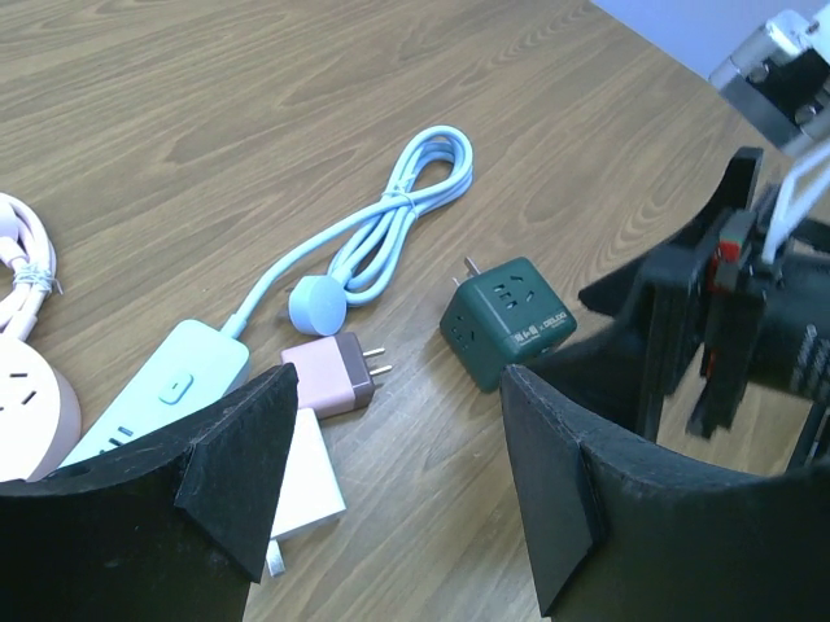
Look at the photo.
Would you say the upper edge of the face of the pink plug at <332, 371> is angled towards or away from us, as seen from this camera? away
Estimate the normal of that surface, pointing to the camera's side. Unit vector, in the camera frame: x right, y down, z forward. (0.18, -0.48, -0.86)
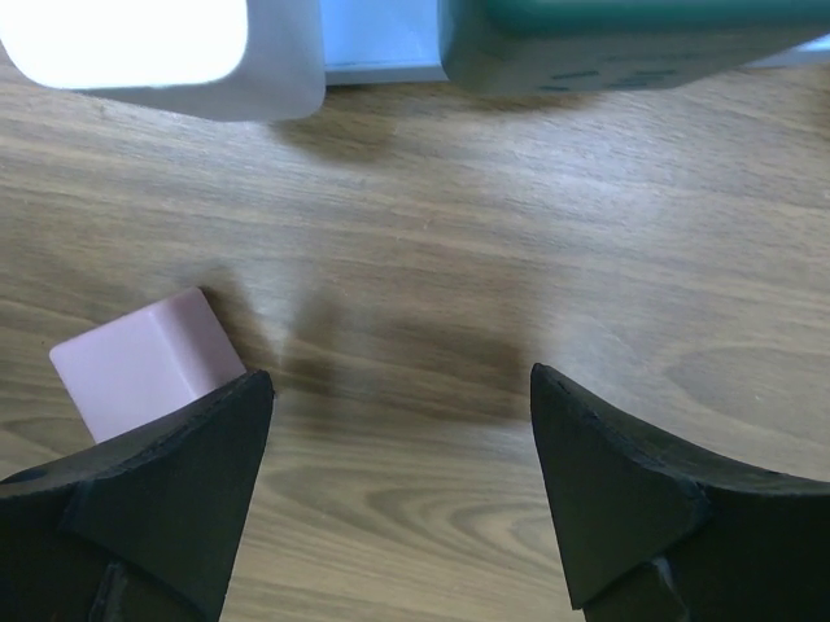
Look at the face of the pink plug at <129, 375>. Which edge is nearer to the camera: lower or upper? upper
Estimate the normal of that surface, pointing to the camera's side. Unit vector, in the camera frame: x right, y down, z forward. (-0.02, 0.22, -0.98)
